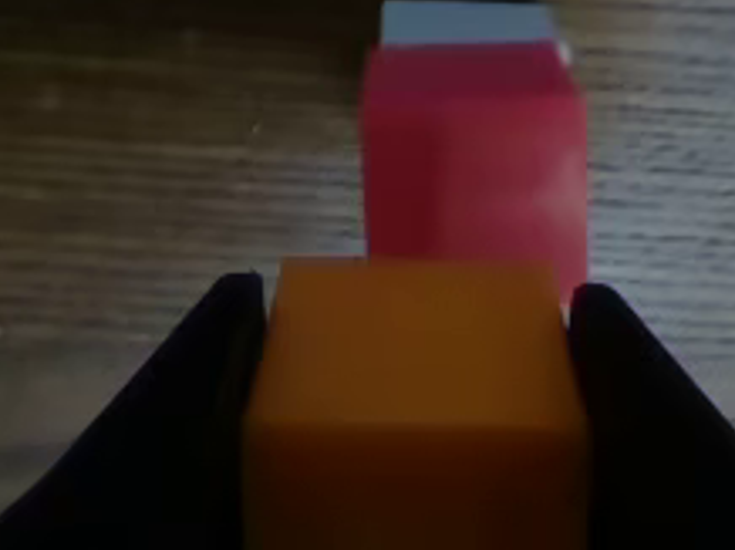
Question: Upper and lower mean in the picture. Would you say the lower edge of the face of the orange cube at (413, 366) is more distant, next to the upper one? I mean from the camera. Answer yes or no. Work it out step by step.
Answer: Normal (right, down, forward): [-0.02, -0.85, -0.52]
Result: No.

